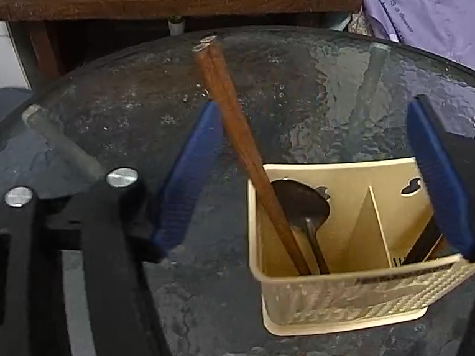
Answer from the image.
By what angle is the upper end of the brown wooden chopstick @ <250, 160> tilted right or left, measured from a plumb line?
Left by 18°
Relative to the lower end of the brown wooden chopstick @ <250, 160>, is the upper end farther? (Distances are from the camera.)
No
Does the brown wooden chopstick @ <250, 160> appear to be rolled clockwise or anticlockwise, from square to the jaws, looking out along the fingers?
Anticlockwise
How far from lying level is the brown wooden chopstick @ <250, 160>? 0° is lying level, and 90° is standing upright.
68°
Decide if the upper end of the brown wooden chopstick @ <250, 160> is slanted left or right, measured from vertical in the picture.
Left
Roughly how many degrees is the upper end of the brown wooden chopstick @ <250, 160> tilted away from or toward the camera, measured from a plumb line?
Away from the camera by 14°
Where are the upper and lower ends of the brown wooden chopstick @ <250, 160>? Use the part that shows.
<202, 38> and <306, 275>
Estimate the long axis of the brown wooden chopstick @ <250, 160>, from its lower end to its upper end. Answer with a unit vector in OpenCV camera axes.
x=-0.33, y=-0.73, z=-0.60
